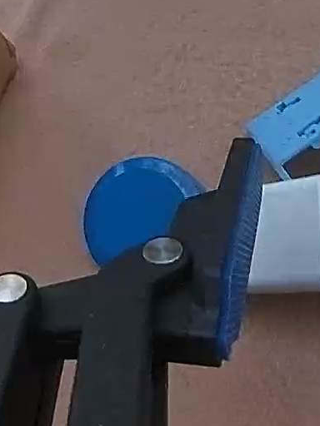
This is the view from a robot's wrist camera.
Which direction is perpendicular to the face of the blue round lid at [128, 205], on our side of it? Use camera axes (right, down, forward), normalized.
x=-0.48, y=-0.16, z=-0.86
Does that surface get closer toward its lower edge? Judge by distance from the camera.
yes
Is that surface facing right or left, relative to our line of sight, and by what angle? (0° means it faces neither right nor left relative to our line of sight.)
33° left
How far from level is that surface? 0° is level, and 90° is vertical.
6°
